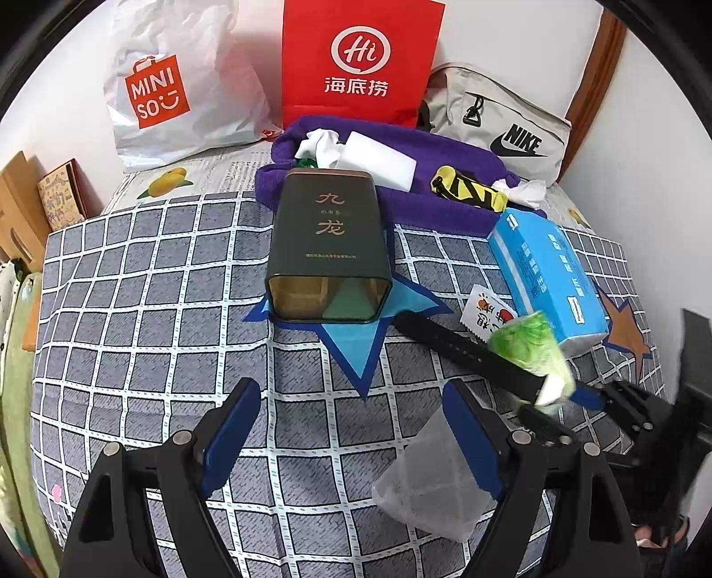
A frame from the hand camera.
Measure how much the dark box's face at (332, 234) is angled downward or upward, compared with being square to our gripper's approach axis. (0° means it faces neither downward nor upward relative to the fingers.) Up by 45°
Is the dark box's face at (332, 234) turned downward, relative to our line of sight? Nope
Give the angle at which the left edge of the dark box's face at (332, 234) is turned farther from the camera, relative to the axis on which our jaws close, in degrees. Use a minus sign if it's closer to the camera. -7
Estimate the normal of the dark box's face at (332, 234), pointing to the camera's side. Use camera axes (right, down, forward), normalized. [0.15, -0.55, -0.82]
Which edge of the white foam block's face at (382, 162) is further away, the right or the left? Right
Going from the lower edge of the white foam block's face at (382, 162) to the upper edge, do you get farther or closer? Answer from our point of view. Farther
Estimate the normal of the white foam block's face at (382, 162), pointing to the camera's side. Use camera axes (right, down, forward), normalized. [0.31, -0.21, -0.93]
